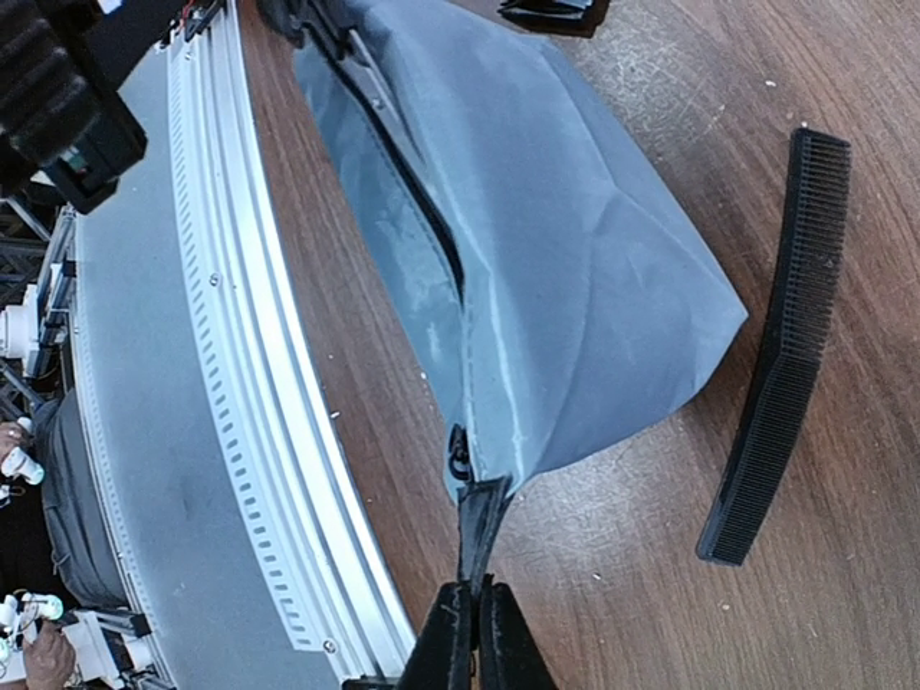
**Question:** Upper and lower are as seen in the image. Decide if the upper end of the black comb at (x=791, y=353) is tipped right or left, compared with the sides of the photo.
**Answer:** Right

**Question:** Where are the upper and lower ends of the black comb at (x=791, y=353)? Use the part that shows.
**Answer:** (x=825, y=131) and (x=718, y=564)

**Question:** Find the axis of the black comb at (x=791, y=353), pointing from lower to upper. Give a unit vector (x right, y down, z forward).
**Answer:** (0.21, -0.97, -0.15)

